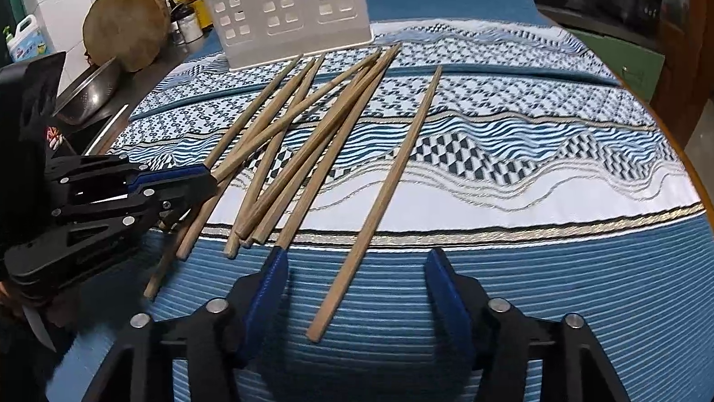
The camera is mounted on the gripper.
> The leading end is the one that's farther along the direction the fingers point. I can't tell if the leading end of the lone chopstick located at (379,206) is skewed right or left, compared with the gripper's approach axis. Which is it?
right
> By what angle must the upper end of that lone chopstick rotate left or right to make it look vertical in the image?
turn it 25° left
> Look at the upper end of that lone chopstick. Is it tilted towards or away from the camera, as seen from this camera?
away
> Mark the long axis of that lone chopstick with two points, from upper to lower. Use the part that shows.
(441,67) and (311,341)
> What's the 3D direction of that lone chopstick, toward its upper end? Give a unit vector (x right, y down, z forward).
[0.41, -0.78, 0.47]
